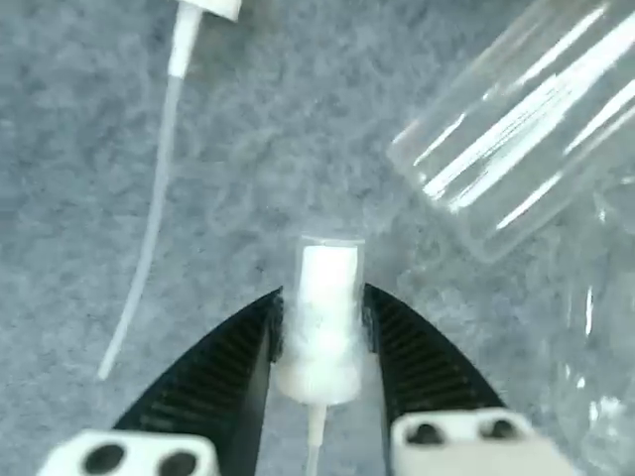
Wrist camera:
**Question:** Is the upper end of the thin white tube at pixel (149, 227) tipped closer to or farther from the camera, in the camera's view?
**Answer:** closer

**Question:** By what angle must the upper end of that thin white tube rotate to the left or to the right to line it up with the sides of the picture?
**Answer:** turn it left by 13 degrees

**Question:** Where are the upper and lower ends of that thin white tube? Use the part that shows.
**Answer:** (183, 79) and (114, 380)

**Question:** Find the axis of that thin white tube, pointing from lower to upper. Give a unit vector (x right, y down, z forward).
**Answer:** [0.34, -0.85, -0.40]

